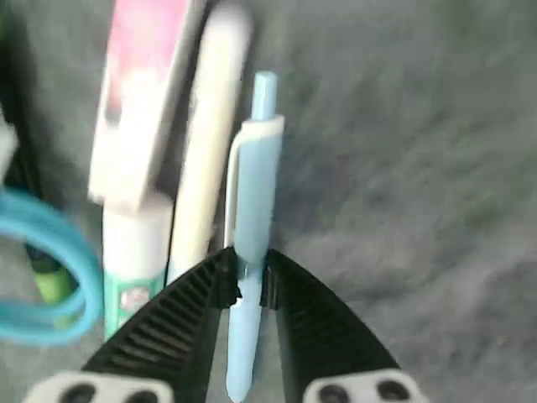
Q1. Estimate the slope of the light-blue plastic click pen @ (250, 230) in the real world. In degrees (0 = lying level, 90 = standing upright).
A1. 3°

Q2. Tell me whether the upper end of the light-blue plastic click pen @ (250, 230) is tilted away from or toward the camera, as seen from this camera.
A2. toward the camera

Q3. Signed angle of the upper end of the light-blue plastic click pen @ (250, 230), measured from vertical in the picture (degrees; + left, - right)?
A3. -5

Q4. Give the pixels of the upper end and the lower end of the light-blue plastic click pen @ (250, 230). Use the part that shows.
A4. (263, 70) and (236, 402)

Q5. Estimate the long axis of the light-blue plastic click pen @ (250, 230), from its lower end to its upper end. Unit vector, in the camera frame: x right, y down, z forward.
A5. [0.09, -0.90, -0.42]

